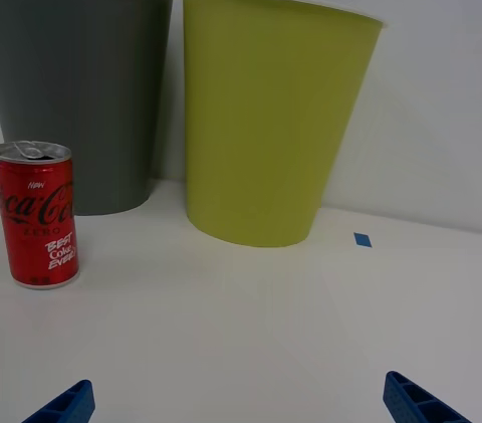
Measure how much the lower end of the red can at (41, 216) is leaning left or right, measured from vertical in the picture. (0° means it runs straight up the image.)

right by 1°

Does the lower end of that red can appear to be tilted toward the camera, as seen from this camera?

no

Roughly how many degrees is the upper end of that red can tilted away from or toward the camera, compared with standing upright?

0°

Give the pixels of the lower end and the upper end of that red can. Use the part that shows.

(42, 288) and (40, 141)

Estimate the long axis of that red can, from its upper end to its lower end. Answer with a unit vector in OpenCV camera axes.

(-0.22, 0.92, 0.32)

